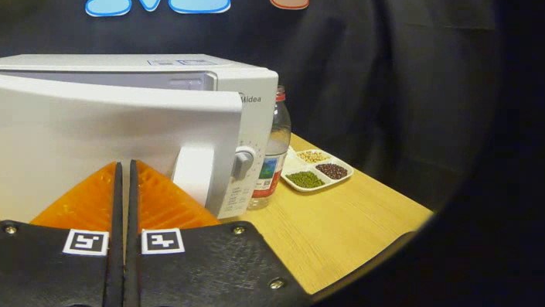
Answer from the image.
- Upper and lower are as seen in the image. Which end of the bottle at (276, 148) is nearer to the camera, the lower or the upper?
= Upper
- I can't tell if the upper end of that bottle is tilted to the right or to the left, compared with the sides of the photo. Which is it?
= Right
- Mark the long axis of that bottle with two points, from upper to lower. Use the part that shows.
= (284, 85) and (259, 210)
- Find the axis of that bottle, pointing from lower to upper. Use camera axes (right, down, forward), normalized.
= [0.12, -0.92, -0.36]
